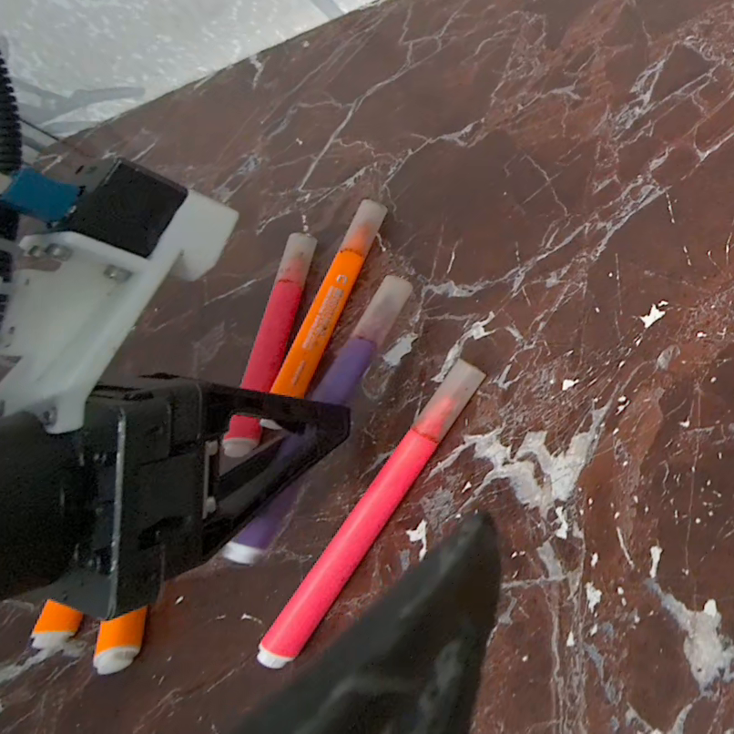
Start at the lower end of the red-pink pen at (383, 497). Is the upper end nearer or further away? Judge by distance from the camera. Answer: nearer
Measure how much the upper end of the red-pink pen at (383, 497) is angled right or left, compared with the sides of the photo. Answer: right by 34°
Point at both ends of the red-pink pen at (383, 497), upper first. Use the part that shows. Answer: (472, 366) and (268, 667)
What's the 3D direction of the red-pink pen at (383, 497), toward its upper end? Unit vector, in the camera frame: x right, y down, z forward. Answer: x=0.55, y=-0.83, z=-0.13
